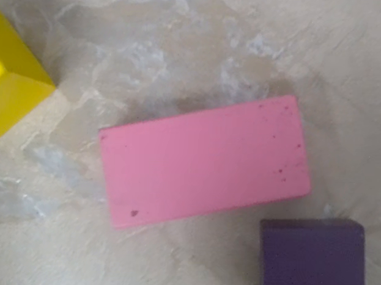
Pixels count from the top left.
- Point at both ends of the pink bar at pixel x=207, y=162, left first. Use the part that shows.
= x=105, y=181 and x=304, y=144
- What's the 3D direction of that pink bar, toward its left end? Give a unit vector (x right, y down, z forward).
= x=-0.98, y=0.17, z=0.11
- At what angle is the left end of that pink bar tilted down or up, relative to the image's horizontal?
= down by 11°
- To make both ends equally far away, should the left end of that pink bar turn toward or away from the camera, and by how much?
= turn it toward the camera by 5°
